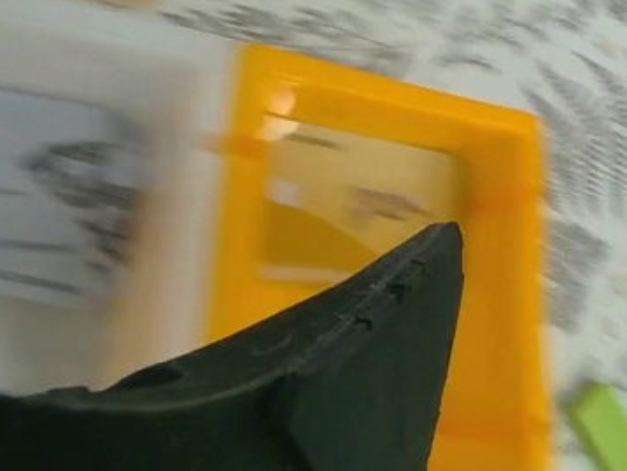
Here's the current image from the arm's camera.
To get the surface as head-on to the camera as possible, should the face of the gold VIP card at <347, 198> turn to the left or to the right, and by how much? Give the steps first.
Normal (right, down, forward): [0.35, -0.12, -0.93]
Result: Turn it 23 degrees left
